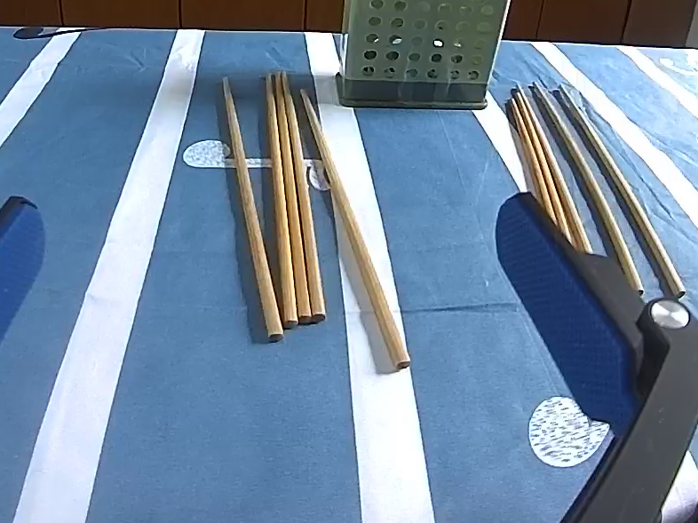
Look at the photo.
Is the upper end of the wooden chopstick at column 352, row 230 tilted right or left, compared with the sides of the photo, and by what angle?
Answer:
Left by 20°
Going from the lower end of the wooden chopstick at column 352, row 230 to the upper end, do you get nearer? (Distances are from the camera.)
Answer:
No
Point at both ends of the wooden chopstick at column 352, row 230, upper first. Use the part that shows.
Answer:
column 301, row 90 and column 402, row 368
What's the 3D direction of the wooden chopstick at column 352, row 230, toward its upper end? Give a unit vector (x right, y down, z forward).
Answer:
[-0.24, -0.72, 0.65]
